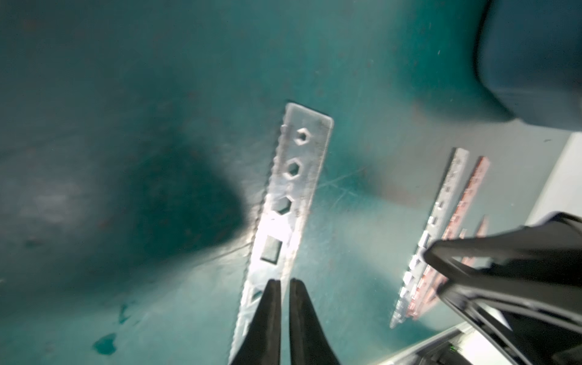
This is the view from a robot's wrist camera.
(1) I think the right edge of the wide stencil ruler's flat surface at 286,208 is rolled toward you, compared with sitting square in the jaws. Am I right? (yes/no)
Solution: no
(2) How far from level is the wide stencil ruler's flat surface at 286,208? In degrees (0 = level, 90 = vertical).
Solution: 0°
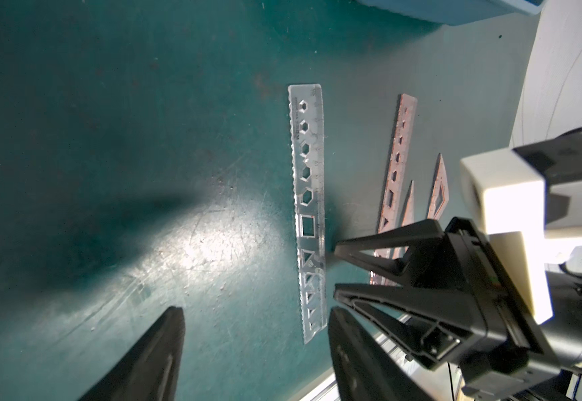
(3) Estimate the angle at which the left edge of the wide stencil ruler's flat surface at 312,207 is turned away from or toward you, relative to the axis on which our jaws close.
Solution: toward by 32°
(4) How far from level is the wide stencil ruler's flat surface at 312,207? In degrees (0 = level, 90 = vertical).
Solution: 0°
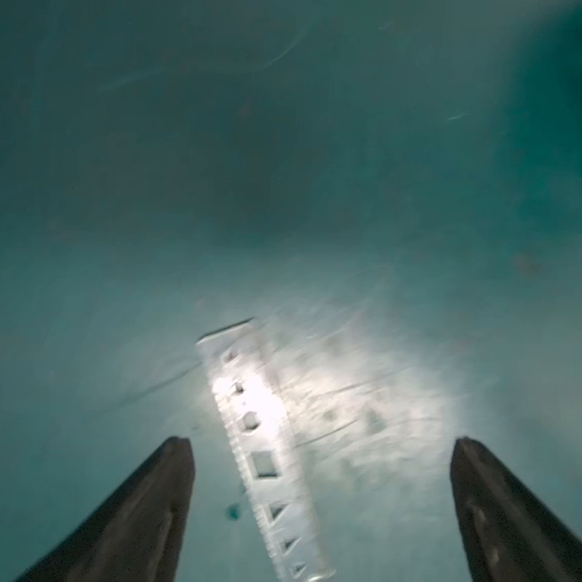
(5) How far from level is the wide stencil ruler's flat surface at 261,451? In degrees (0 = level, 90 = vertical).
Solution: 0°
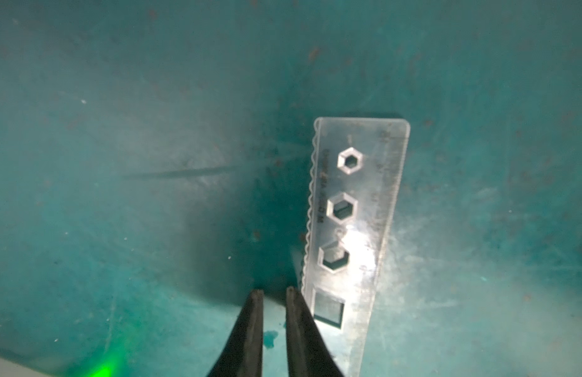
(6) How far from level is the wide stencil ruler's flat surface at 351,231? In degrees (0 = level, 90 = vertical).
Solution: 1°
